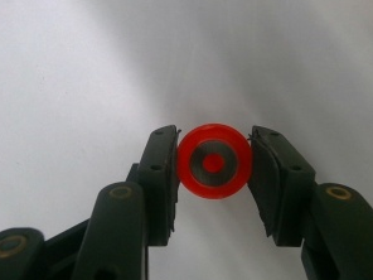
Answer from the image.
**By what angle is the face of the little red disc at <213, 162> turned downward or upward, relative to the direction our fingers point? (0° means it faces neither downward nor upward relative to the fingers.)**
up by 8 degrees

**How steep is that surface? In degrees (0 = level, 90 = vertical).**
11 degrees

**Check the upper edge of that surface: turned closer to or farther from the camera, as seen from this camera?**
closer

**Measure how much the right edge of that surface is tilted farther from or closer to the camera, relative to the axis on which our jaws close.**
0 degrees

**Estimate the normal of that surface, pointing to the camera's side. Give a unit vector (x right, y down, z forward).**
[-0.01, 0.15, -0.99]

